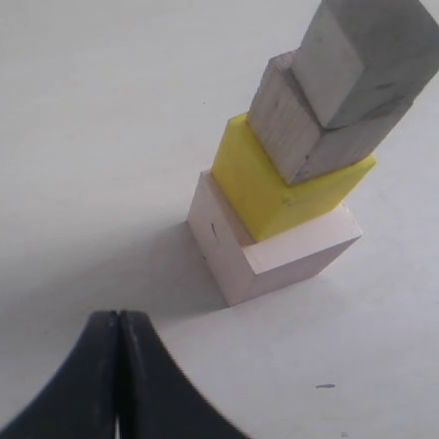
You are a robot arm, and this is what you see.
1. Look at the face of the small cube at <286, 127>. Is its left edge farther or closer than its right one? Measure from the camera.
Farther
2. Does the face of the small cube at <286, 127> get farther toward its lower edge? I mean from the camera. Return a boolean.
True
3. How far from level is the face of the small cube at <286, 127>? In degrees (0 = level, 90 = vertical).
88°
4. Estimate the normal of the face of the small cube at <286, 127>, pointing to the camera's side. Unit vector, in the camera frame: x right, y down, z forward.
(-0.82, 0.38, -0.42)
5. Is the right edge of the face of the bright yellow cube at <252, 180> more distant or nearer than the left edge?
Nearer
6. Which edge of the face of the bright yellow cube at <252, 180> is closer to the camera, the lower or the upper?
Upper
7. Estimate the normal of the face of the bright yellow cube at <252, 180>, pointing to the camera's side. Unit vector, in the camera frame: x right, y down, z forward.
(-0.85, 0.38, -0.37)
